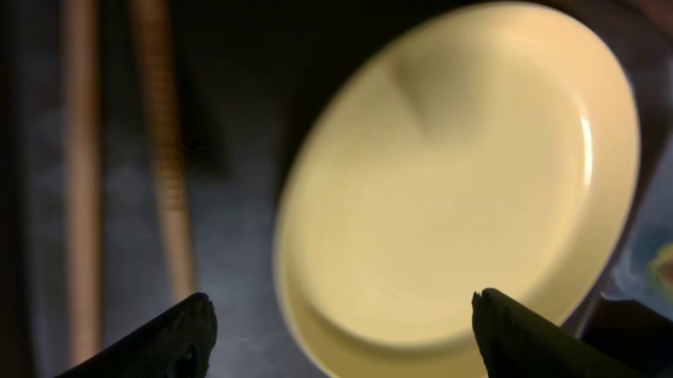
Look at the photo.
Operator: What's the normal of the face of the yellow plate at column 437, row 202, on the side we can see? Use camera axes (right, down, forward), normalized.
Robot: (0.29, 0.33, -0.90)
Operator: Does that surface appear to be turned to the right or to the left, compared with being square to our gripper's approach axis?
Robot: right
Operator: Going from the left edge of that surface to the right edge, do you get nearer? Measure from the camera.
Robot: no
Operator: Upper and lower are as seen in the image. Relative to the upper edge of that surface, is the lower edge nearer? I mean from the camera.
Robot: no
